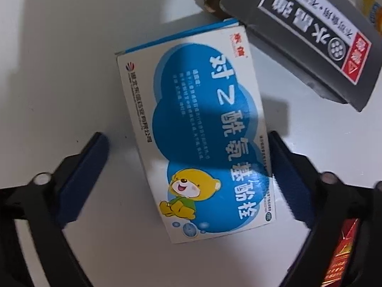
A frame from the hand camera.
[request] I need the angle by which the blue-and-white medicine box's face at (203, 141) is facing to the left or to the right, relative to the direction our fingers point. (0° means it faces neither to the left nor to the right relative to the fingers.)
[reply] To the left by 3°.
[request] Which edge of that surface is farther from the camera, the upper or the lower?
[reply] The lower edge.
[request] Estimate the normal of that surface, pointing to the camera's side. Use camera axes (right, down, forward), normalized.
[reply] [-0.02, 0.35, -0.94]
